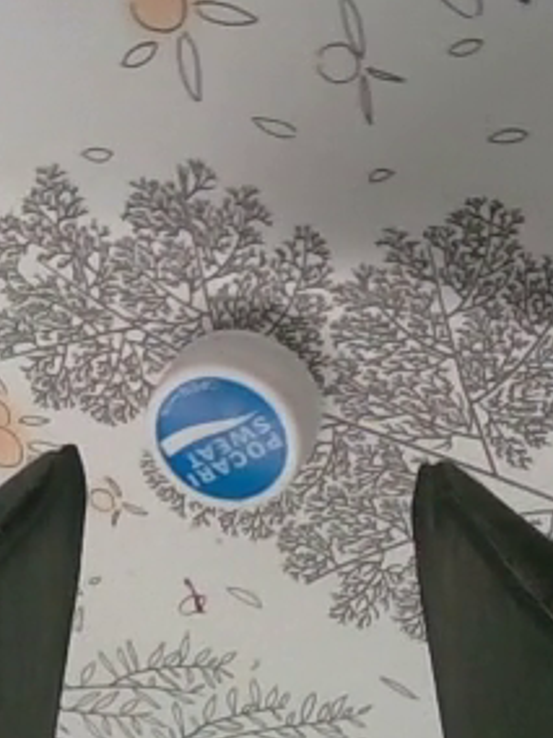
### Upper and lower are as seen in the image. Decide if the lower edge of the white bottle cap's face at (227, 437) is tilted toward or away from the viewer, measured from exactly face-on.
Away from the viewer

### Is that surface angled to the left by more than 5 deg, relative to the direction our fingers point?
Yep

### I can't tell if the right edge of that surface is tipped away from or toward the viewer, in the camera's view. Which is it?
Toward the viewer

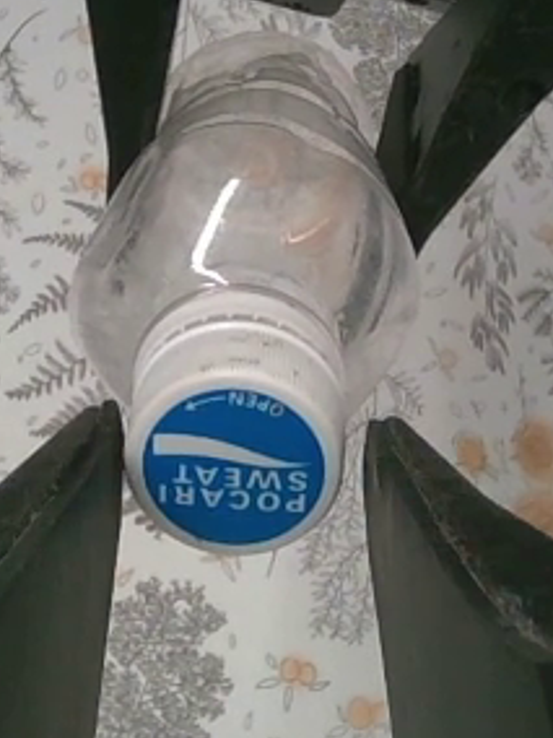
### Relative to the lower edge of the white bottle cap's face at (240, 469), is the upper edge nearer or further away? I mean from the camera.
Nearer

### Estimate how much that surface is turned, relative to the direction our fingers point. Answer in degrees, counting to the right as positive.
3

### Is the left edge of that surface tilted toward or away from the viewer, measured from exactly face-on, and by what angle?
Toward the viewer by 2 deg

